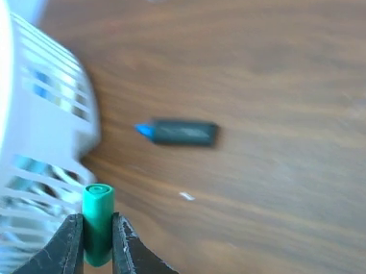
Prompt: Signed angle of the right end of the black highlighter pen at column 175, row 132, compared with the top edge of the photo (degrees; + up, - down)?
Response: -3

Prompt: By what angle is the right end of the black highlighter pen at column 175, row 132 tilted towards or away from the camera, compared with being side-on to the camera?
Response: 36 degrees towards

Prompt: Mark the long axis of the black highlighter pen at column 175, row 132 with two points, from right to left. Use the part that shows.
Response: column 217, row 135 and column 135, row 130

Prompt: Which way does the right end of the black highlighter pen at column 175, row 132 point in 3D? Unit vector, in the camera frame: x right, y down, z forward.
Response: [0.83, 0.07, -0.56]

